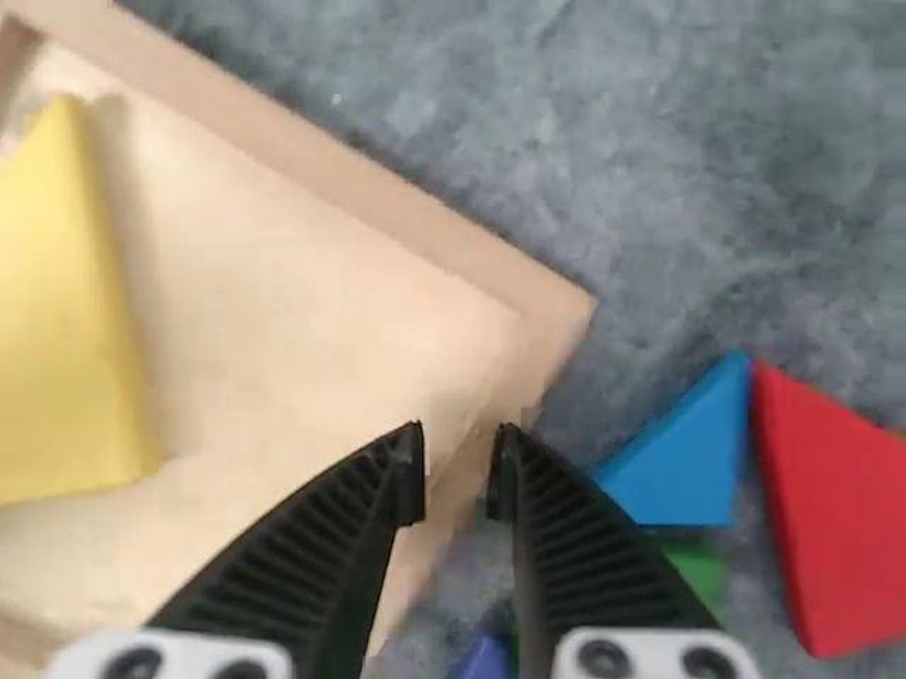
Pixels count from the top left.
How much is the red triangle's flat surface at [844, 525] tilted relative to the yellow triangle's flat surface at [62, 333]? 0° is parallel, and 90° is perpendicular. 4 degrees
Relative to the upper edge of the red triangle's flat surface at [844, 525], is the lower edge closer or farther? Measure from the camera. Farther
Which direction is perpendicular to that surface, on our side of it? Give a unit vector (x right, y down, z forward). [0.06, 0.20, -0.98]
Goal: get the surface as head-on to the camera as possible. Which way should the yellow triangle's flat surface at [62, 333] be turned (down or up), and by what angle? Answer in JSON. {"turn": "up", "degrees": 11}
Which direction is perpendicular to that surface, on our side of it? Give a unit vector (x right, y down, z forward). [-0.01, 0.17, -0.98]
